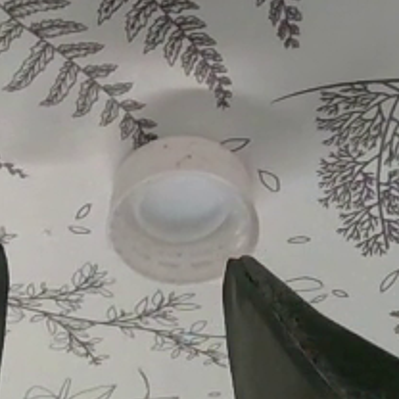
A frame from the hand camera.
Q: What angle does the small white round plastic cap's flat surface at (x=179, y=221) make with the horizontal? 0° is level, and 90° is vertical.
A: 26 degrees
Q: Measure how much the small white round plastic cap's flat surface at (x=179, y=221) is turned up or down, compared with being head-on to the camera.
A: down by 12 degrees
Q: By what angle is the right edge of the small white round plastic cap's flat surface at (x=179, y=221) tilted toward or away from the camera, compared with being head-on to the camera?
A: away by 2 degrees
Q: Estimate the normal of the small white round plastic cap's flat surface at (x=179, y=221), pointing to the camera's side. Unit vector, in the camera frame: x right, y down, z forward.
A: x=0.07, y=0.19, z=-0.98
